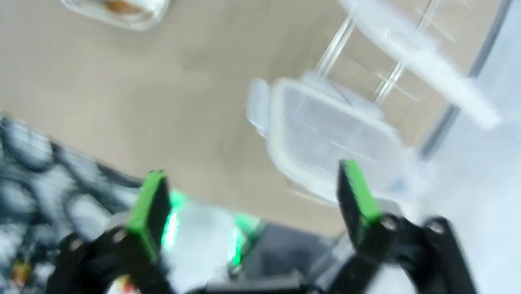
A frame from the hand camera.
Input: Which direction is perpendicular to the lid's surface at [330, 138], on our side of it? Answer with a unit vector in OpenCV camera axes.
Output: (0.48, -0.65, -0.59)
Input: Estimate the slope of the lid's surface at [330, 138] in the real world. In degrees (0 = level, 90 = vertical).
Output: 80°
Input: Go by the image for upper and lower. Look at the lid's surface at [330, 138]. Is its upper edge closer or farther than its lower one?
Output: farther
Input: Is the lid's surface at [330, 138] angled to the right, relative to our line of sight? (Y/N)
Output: Y
